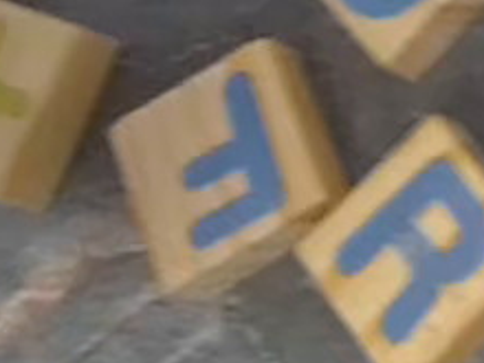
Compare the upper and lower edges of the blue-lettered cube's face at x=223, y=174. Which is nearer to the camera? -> The lower edge
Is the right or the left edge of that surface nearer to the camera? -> The right edge
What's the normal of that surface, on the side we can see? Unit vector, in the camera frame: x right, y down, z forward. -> (-0.48, -0.15, -0.87)
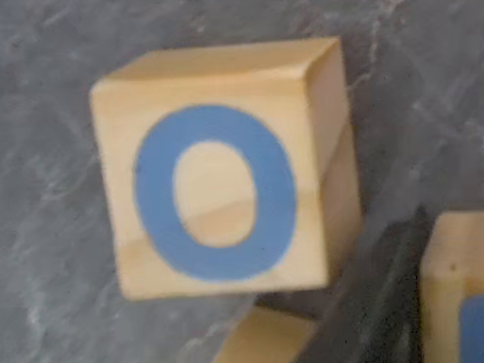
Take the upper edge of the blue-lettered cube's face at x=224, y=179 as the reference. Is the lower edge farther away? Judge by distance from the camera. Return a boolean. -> True
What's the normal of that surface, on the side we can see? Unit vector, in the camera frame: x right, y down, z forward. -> (-0.42, 0.44, -0.80)
